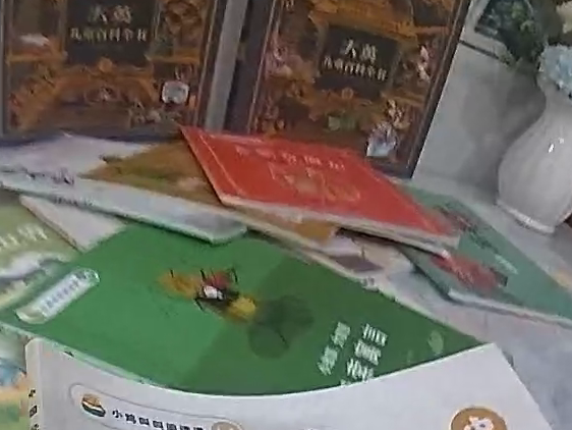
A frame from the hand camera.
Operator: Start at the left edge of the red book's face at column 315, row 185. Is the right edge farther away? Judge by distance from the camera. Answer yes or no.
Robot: Yes
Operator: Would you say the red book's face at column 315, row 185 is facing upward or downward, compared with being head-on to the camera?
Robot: Upward
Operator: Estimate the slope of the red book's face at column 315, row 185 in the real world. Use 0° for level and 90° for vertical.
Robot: 5°
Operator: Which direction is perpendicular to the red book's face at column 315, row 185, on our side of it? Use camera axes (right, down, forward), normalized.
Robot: (0.21, -0.93, -0.31)
